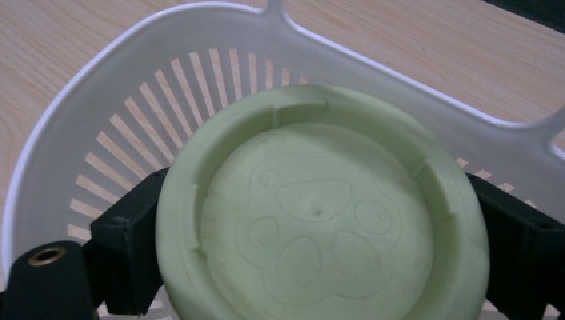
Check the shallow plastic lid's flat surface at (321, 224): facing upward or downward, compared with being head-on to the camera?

Up.

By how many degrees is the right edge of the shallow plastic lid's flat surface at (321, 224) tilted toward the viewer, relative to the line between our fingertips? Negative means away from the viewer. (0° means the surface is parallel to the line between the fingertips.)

-1

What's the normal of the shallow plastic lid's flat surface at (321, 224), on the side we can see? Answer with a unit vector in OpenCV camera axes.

x=0.02, y=-0.45, z=-0.89

